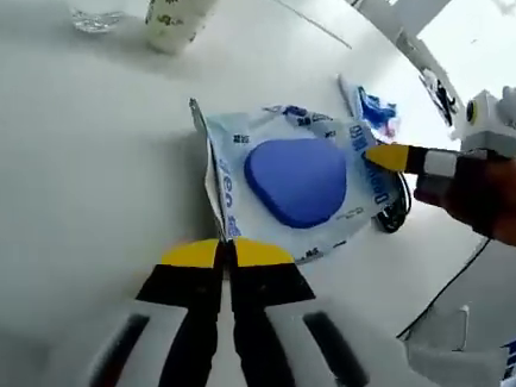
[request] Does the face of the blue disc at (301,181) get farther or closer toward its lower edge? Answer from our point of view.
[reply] closer
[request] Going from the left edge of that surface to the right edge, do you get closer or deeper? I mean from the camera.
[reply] deeper
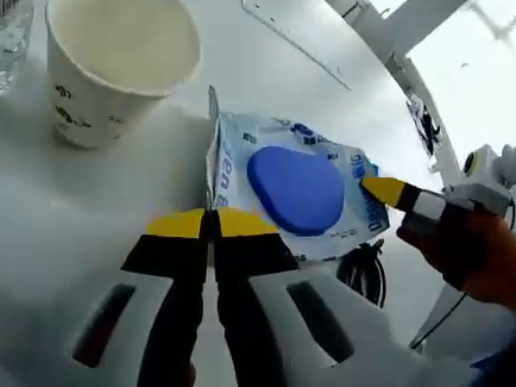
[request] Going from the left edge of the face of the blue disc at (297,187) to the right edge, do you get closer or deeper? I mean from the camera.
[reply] deeper
